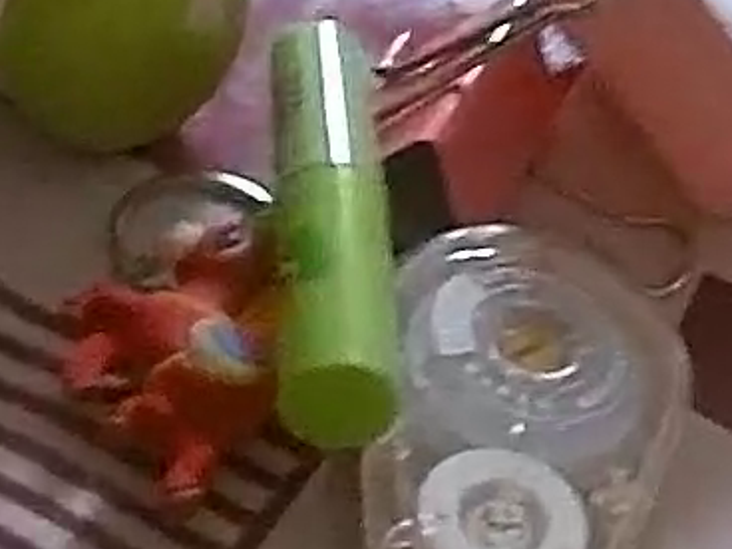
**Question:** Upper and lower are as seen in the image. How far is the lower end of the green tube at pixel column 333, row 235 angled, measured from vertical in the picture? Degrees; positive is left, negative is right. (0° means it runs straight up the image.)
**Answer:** -2

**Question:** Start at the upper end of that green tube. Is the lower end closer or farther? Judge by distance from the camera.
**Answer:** closer

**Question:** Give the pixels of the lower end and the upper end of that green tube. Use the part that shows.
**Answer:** column 338, row 450 and column 322, row 20

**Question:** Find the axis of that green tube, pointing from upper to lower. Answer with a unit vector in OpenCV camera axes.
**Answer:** (0.03, 0.70, -0.72)

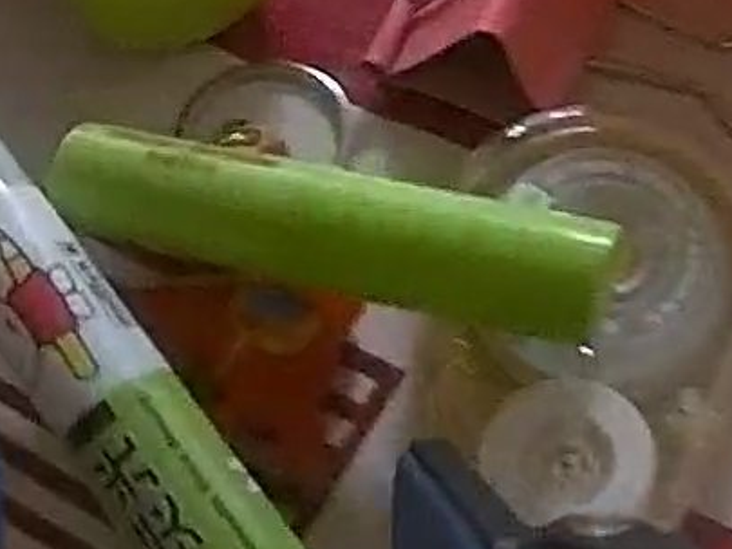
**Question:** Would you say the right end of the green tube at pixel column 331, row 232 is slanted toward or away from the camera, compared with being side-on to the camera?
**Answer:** toward

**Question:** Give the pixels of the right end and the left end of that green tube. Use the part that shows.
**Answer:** column 612, row 292 and column 49, row 170

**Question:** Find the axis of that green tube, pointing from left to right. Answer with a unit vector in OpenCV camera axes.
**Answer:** (0.92, 0.21, -0.32)

